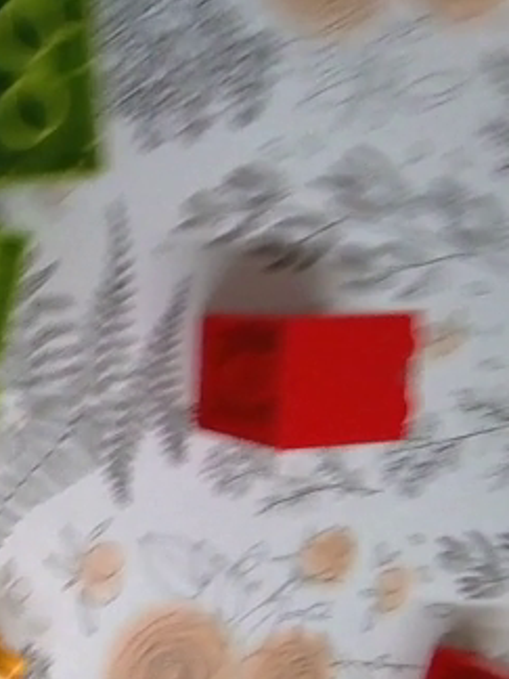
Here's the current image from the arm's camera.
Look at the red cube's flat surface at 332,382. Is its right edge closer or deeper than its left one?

deeper

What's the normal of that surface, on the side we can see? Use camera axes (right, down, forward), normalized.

[0.61, 0.06, -0.79]

